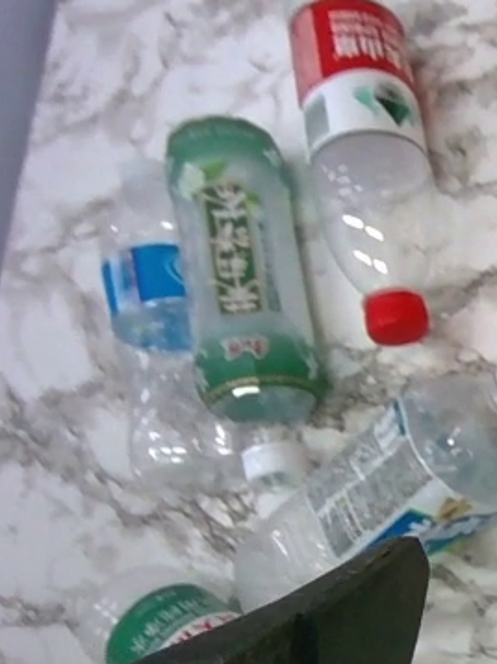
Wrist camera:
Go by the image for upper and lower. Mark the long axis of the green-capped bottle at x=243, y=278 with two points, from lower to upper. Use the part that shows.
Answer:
x=270, y=426 and x=214, y=117
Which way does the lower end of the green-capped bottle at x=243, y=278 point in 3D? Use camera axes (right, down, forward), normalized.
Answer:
(0.12, 0.87, -0.47)
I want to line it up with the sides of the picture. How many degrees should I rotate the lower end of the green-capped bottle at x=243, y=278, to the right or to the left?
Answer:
turn it to the left by 10 deg
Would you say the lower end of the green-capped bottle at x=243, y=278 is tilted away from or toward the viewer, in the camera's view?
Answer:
toward the viewer
